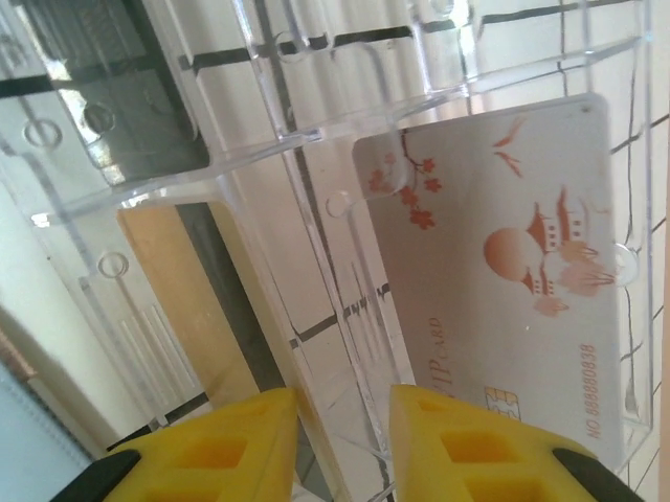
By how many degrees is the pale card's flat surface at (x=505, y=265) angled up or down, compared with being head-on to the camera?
down by 31°

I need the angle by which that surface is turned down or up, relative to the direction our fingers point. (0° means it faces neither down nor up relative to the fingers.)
down by 8°

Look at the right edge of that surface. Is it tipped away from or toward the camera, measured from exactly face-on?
toward

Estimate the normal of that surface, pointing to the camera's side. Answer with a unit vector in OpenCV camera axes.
(-0.54, 0.48, -0.69)

